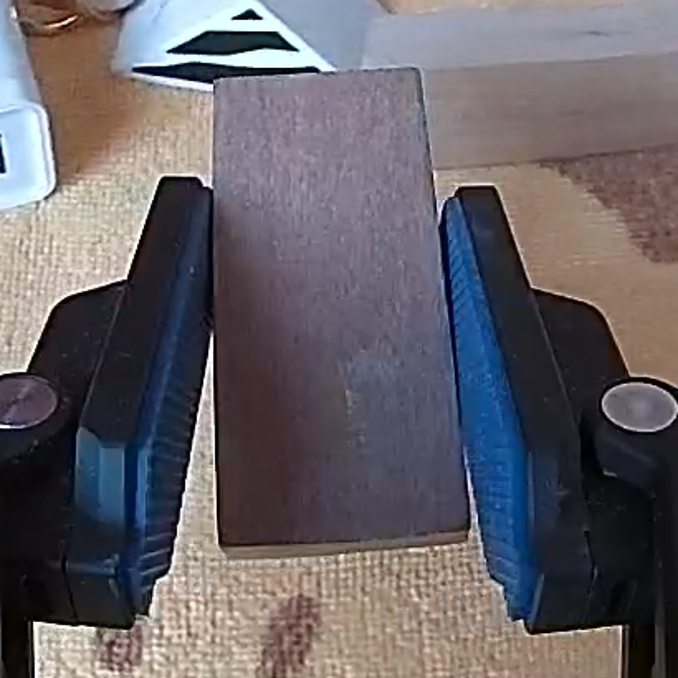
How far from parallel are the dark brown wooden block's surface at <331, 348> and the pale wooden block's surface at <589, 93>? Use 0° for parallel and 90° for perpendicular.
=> 70 degrees
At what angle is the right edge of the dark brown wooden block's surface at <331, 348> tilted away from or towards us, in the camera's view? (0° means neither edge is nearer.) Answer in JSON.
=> {"direction": "towards", "degrees": 1}
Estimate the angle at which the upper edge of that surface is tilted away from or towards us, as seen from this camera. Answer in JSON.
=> {"direction": "away", "degrees": 8}
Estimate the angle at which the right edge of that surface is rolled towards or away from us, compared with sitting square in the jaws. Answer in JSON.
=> {"direction": "towards", "degrees": 3}
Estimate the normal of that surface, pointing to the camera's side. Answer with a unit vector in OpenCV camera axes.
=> [-0.02, -0.16, -0.99]
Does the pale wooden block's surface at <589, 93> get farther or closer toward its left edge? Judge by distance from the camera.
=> closer
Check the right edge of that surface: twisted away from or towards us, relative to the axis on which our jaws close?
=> away
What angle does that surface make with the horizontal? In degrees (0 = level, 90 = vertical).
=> 86 degrees
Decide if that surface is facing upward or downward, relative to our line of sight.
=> down
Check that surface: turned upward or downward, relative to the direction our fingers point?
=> down
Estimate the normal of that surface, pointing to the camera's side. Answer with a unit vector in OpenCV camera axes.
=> [0.18, 0.85, -0.49]
